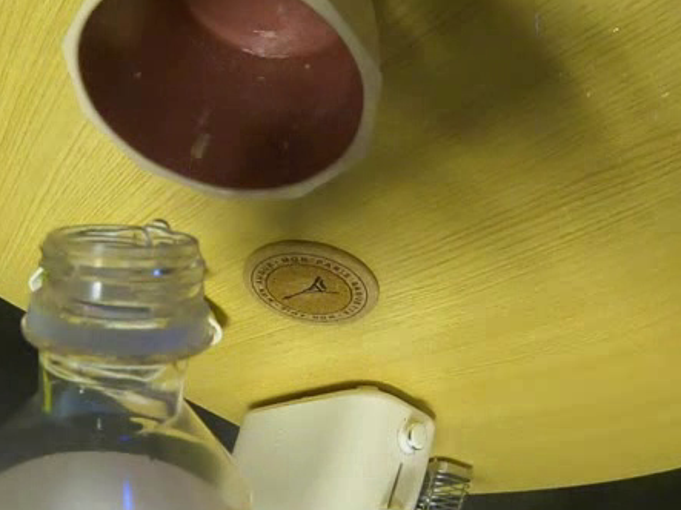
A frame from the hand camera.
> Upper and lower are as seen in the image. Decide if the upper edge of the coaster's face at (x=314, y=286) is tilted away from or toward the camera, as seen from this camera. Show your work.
Normal (right, down, forward): (-0.19, 0.76, -0.62)
Result: toward the camera
